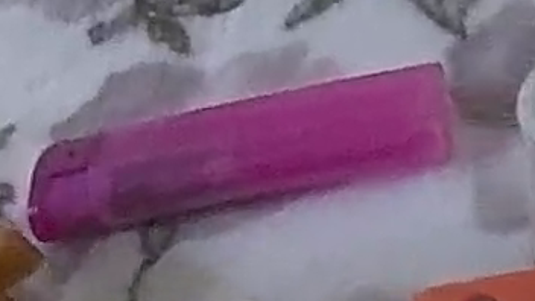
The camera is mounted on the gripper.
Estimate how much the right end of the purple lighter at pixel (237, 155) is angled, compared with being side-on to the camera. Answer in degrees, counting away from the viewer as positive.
-18
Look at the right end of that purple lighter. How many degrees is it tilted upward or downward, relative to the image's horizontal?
up by 12°
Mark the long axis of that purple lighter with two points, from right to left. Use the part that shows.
(455, 115) and (22, 205)
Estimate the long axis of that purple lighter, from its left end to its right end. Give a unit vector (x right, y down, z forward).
[0.95, -0.18, -0.26]
